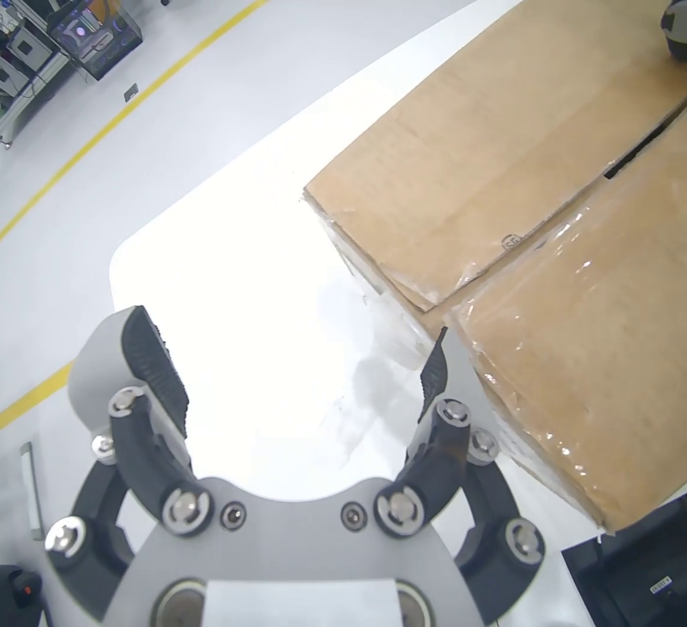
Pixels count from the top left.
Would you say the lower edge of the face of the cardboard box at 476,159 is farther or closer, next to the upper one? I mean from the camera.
closer

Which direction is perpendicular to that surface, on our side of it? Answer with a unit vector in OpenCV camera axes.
x=-0.21, y=-0.22, z=-0.95

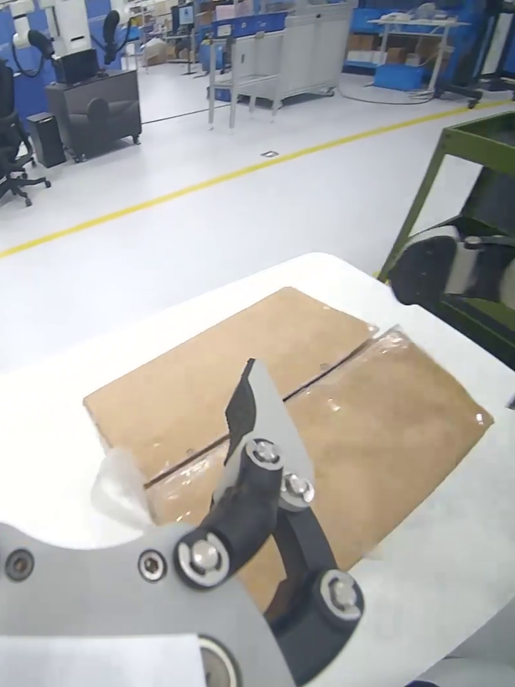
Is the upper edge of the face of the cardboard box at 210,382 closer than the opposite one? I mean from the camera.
no

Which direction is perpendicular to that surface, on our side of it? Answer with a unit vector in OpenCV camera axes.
x=0.15, y=-0.69, z=-0.71

